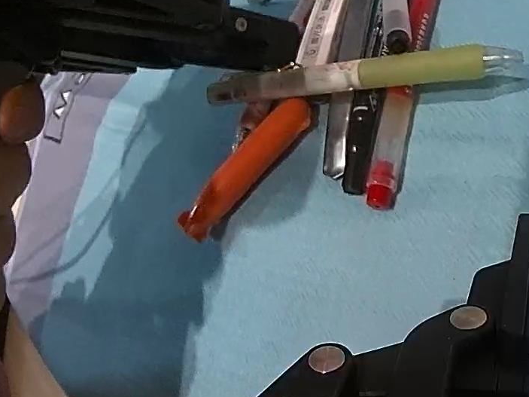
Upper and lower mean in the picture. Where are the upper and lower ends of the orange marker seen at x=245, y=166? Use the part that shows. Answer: x=306, y=100 and x=188, y=235
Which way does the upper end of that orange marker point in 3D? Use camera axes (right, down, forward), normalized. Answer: x=0.68, y=-0.73, z=-0.10
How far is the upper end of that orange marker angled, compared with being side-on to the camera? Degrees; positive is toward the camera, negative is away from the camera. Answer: 5
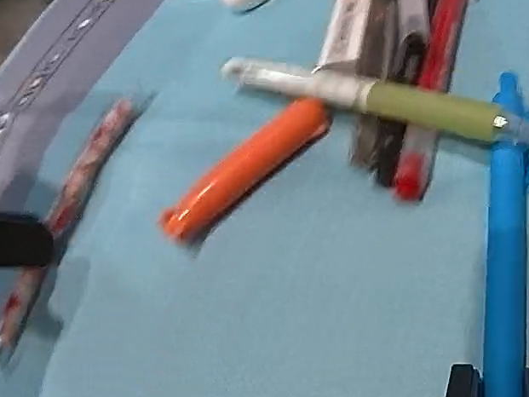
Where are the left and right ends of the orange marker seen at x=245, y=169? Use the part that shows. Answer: x=169, y=237 and x=324, y=105
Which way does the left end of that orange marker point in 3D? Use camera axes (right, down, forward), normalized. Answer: x=-0.76, y=0.64, z=-0.09
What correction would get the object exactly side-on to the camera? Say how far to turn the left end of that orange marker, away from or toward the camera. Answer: Turn it 6° away from the camera.
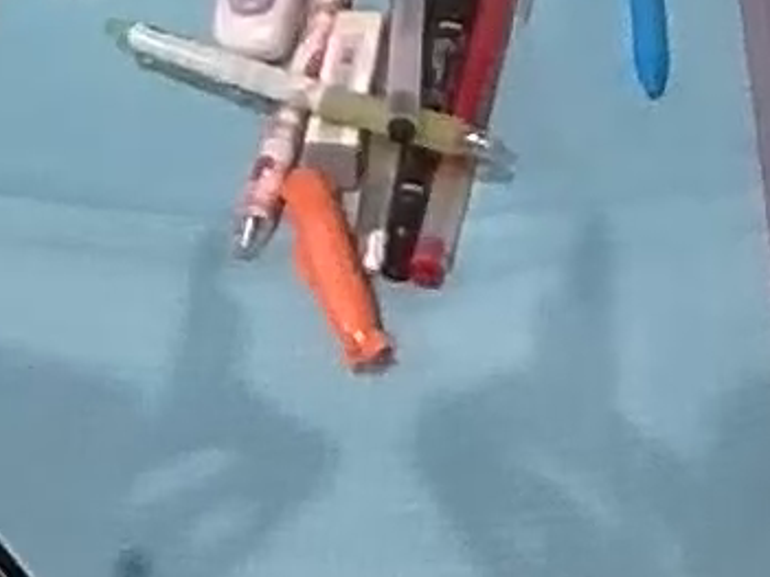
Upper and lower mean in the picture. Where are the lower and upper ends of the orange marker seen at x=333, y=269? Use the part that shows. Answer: x=373, y=368 and x=296, y=168
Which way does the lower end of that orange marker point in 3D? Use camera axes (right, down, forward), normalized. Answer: x=0.29, y=0.82, z=-0.50
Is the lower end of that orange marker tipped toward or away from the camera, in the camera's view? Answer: Toward the camera.
